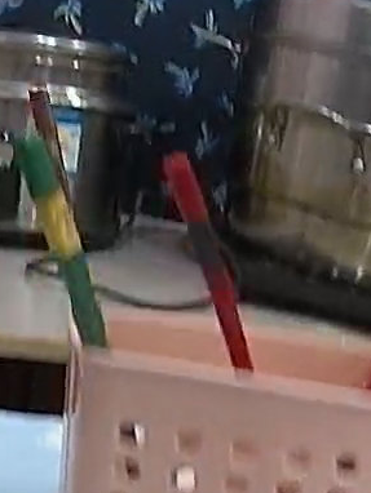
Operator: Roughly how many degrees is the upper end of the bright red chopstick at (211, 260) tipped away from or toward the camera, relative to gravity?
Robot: 21° toward.
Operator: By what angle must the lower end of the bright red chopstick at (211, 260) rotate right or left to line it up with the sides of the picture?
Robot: Turn it 19° left.
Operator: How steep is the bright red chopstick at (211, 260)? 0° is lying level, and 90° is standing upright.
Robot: 60°.
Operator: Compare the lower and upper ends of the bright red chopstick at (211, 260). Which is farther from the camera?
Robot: Lower.
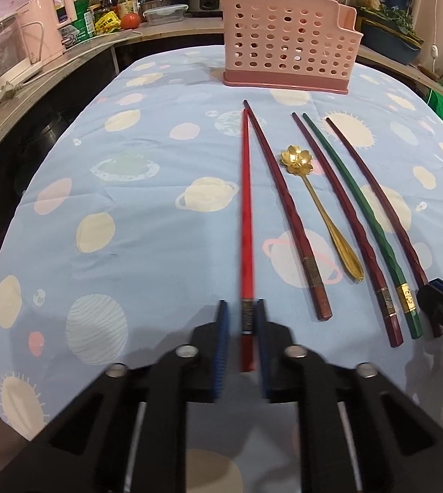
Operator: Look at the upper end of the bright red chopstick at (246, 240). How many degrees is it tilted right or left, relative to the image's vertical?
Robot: 1° left.
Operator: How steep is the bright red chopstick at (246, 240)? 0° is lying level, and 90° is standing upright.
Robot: 0°.
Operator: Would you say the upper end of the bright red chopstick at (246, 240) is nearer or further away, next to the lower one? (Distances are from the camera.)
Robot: Further away.
